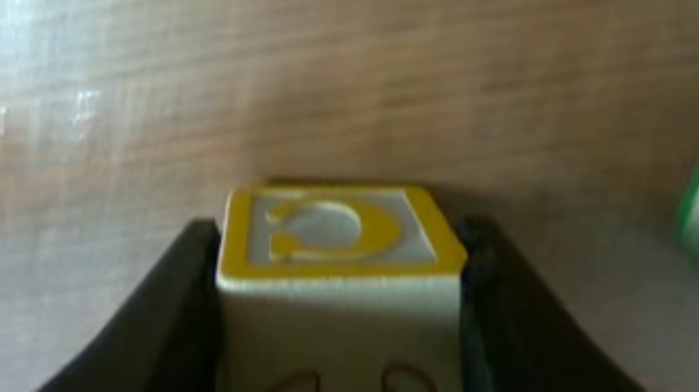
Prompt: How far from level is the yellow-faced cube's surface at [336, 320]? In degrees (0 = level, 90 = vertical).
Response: 6°

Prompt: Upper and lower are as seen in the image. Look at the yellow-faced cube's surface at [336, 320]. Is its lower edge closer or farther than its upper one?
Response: Farther

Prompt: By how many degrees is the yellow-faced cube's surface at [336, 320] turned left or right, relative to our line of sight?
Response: 2° right

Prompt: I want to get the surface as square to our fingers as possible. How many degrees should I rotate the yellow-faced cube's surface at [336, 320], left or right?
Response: Turn it 3° left

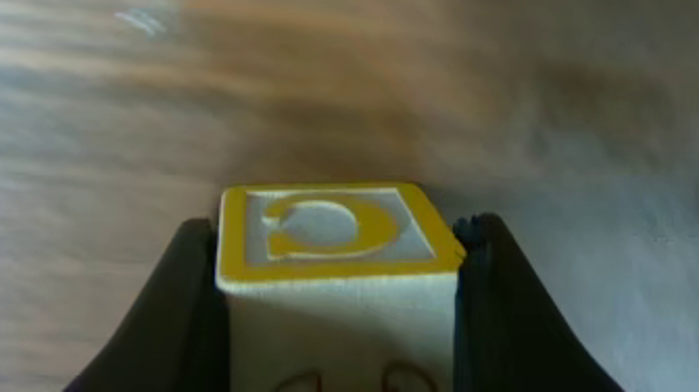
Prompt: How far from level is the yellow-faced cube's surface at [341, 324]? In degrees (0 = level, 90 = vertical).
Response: 1°

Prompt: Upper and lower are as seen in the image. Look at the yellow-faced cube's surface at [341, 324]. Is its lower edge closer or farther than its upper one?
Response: Farther

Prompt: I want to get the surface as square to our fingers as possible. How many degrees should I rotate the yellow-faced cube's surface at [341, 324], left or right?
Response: Turn it 8° left

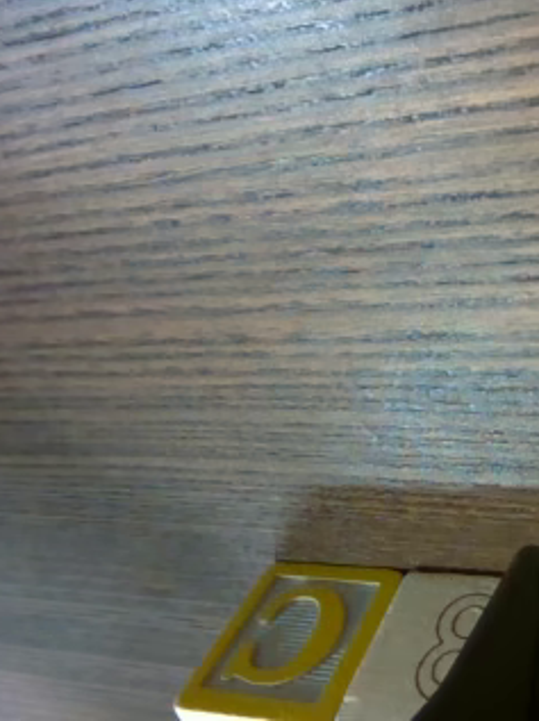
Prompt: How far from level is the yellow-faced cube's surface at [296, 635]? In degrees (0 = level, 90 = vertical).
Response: 88°

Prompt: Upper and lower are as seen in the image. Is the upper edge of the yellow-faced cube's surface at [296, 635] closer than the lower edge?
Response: No

